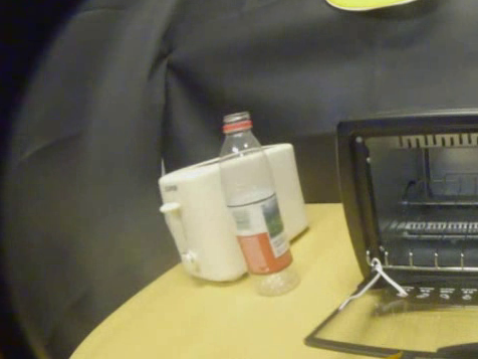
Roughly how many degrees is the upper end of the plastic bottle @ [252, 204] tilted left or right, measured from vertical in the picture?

left by 14 deg

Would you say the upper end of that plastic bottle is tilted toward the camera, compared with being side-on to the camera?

yes

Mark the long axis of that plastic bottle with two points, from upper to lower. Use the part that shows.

[238, 112] and [282, 293]

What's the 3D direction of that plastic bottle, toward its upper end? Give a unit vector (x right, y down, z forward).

[-0.21, -0.97, -0.13]

